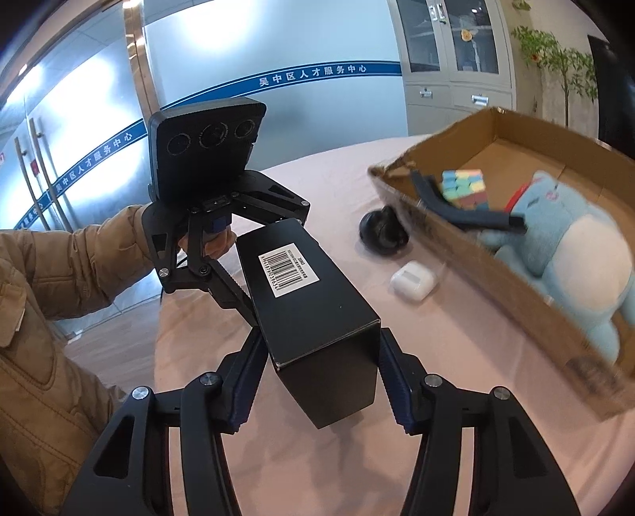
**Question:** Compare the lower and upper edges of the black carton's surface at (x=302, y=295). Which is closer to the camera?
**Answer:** the lower edge

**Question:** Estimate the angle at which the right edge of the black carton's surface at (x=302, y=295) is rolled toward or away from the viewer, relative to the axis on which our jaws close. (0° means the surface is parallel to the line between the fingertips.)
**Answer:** 6 deg toward the viewer

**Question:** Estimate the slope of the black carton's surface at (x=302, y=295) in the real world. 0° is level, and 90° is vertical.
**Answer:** 6 deg

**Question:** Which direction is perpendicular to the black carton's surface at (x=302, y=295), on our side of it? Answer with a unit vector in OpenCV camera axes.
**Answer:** x=-0.10, y=-0.75, z=-0.65

